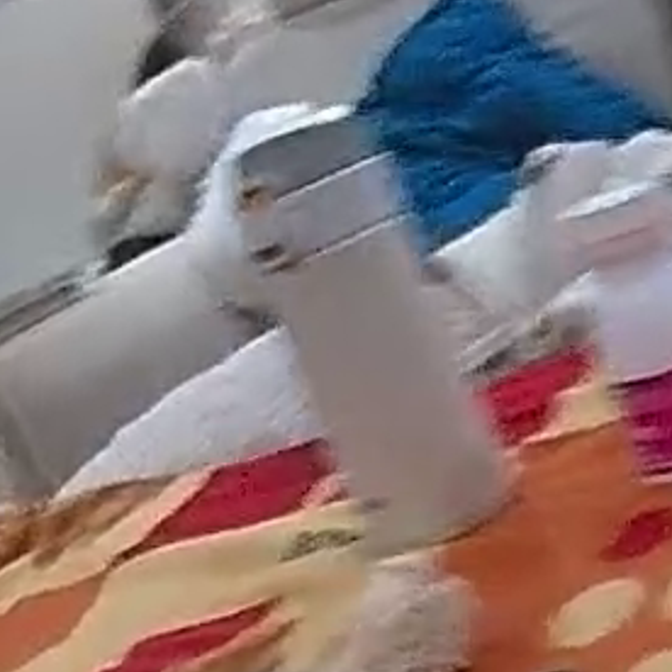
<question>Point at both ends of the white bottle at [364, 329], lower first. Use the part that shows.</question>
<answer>[448, 536] and [288, 120]</answer>
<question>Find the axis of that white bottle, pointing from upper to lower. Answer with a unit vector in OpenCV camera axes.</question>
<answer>(0.39, 0.91, 0.14)</answer>
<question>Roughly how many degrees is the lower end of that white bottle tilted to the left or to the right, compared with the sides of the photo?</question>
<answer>21° to the right</answer>
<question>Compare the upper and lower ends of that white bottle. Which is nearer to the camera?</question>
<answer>the upper end</answer>
